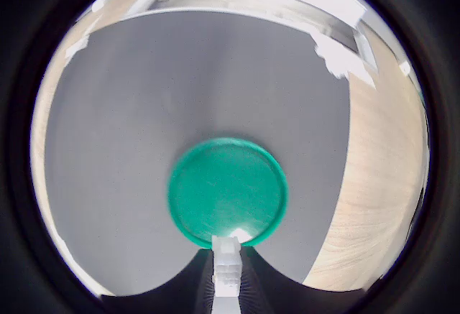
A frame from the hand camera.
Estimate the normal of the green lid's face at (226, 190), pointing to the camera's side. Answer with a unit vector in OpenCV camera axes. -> [0.04, 0.00, -1.00]
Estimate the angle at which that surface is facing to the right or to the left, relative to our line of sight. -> Right by 1 degree
